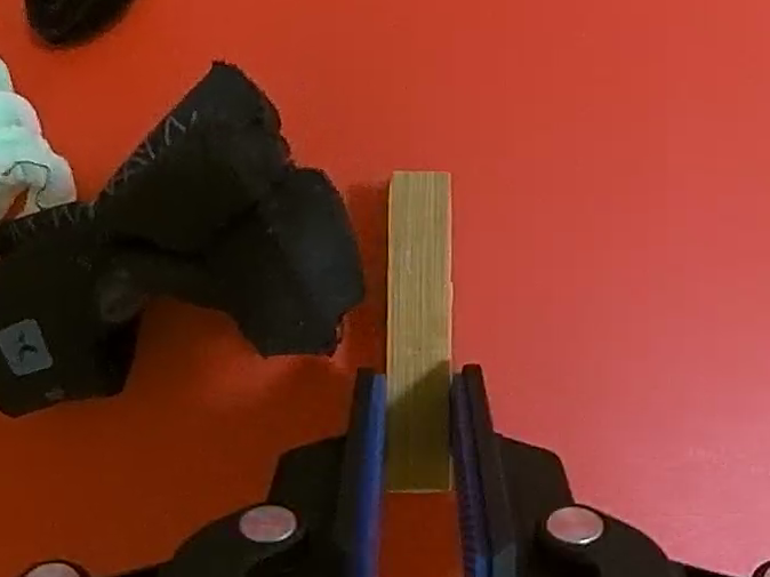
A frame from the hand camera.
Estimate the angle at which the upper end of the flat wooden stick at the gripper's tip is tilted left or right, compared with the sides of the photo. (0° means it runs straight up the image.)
1 degree right
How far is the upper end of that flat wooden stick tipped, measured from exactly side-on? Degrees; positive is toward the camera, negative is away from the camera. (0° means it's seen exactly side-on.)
-7
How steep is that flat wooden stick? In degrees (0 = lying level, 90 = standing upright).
1 degree
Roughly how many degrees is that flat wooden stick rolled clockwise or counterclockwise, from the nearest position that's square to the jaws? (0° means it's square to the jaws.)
2 degrees clockwise
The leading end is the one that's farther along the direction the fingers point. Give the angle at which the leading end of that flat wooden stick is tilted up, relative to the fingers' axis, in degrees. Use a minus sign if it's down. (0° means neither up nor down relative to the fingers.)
59
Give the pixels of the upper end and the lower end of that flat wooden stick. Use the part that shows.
x=422, y=171 and x=414, y=492
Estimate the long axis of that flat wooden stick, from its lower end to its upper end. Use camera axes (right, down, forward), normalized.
[0.04, -0.98, 0.18]
